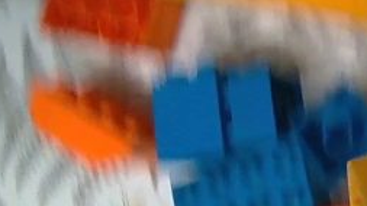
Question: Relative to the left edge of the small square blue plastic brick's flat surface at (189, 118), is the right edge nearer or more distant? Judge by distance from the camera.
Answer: Nearer.

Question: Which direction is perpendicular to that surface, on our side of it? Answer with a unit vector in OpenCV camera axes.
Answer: [-0.59, -0.10, -0.80]

